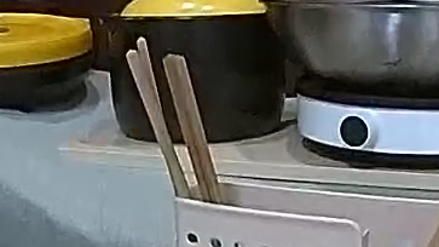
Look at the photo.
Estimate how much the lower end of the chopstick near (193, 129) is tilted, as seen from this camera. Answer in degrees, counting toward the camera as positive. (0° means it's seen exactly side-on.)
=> -22
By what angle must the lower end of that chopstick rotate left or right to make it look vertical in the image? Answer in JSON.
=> {"turn": "left", "degrees": 16}
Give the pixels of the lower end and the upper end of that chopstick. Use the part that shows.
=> (215, 206) and (172, 52)
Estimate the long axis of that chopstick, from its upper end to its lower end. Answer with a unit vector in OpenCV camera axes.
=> x=0.24, y=0.89, z=0.38
